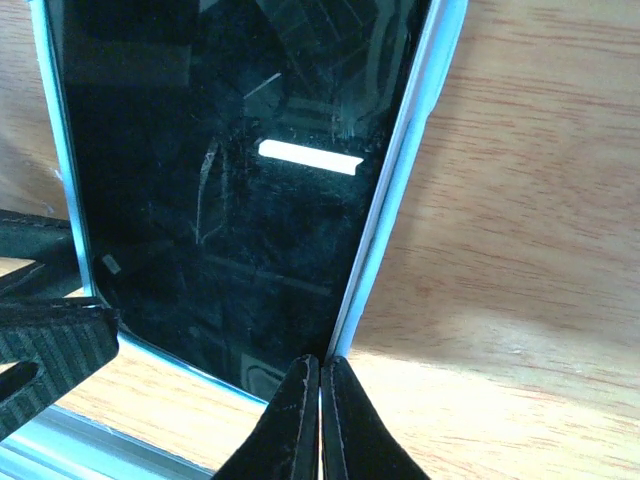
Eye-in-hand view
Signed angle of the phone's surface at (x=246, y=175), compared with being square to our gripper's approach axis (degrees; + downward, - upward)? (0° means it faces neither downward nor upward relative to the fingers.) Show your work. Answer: Normal (right, down, forward): x=-0.27, y=0.46, z=-0.84
Fingers: x=0.00, y=-0.44, z=0.90
Result: 2
